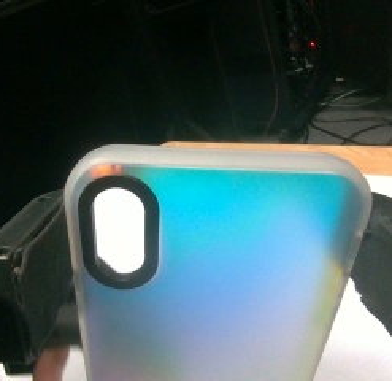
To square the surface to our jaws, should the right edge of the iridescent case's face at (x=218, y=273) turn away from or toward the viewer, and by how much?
0 deg.
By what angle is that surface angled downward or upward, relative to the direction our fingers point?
3 deg down.
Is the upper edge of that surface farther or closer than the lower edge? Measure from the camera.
Closer.
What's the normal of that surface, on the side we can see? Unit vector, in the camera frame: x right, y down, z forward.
x=0.06, y=0.36, z=-0.93
